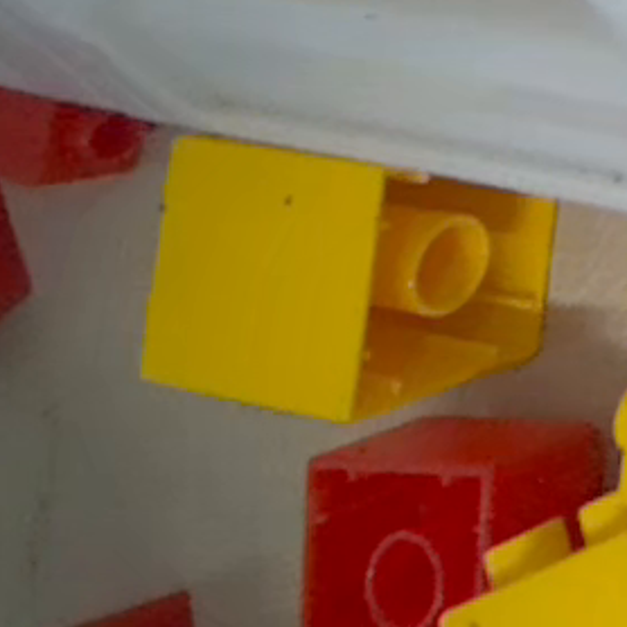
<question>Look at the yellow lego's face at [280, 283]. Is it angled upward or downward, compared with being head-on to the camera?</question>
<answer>down</answer>
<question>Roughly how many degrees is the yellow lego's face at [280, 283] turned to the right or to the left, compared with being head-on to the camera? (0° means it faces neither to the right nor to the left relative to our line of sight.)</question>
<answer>left by 51°</answer>
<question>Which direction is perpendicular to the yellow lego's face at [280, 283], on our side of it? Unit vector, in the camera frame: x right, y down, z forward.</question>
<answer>x=-0.75, y=0.15, z=-0.64</answer>
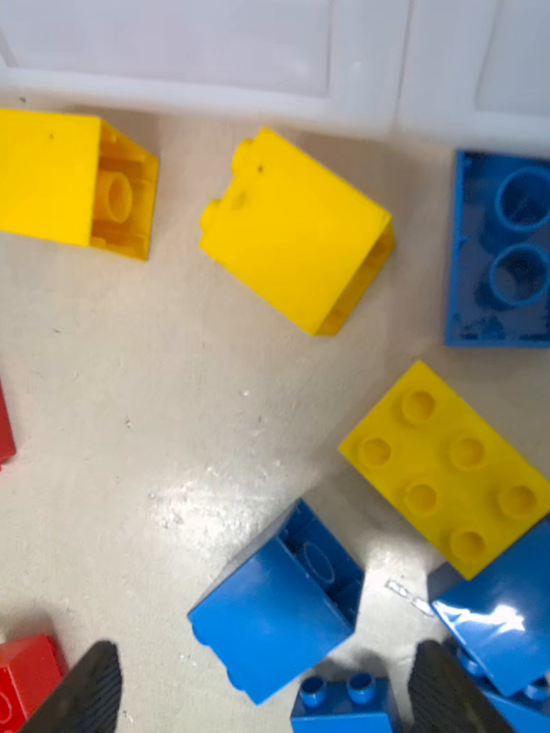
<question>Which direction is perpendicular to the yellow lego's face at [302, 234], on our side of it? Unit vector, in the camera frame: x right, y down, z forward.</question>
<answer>x=-0.28, y=0.03, z=-0.96</answer>
